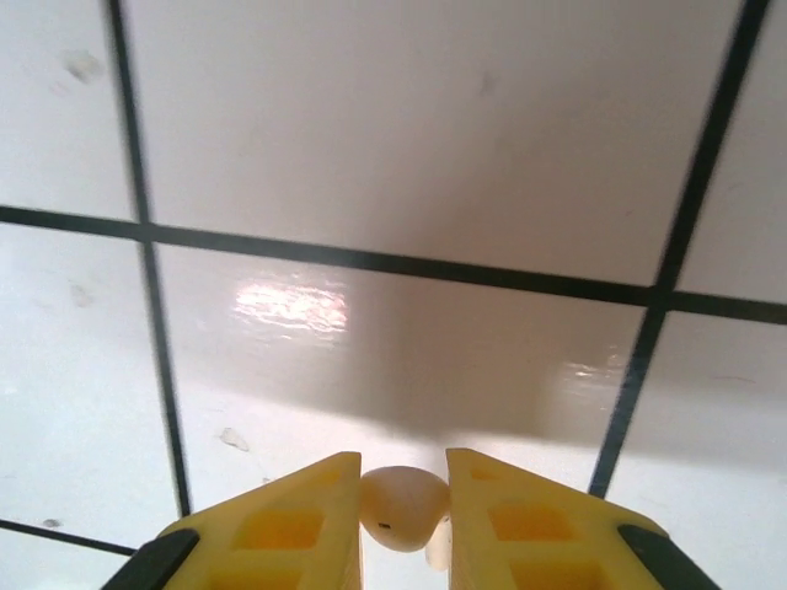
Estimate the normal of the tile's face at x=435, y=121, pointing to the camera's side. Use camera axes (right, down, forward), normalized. [-0.17, 0.38, -0.91]
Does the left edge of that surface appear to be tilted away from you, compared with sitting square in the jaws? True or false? True
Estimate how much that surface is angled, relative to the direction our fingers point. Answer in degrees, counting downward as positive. -3
